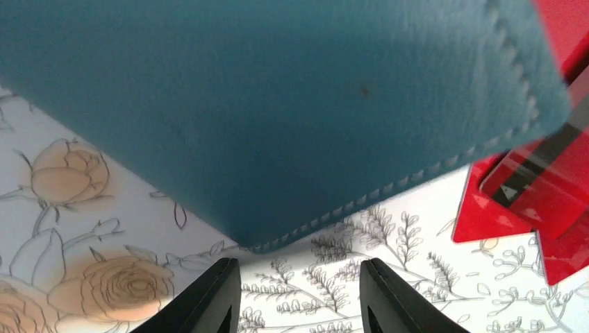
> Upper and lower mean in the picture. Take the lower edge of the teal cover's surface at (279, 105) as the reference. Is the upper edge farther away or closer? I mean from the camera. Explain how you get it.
Normal (right, down, forward): (0.17, 0.41, -0.89)
Result: Closer
